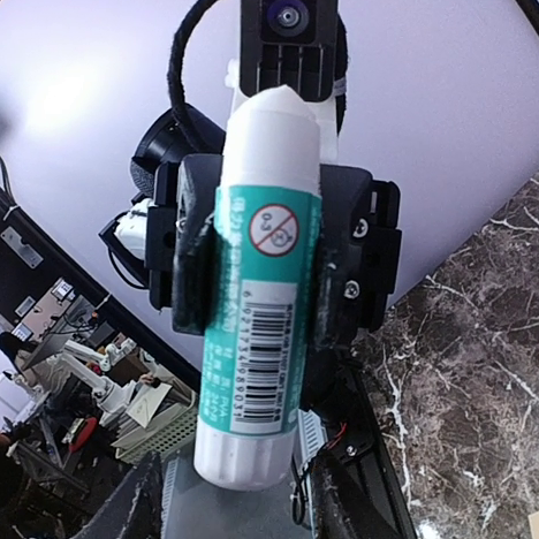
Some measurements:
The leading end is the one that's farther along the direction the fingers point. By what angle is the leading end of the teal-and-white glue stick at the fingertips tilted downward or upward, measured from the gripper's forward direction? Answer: Up by 71 deg.
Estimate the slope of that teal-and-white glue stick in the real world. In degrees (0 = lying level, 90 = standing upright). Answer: 39 deg.
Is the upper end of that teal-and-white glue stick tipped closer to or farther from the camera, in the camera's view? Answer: Closer.
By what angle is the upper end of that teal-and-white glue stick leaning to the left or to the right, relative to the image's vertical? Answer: Right by 6 deg.
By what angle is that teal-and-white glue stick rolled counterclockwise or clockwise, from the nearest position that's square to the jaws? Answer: CW by 7 deg.
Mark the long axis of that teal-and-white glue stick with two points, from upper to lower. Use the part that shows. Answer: (281, 86) and (236, 490)
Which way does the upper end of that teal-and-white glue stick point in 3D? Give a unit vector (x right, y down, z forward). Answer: x=0.11, y=-0.99, z=-0.12
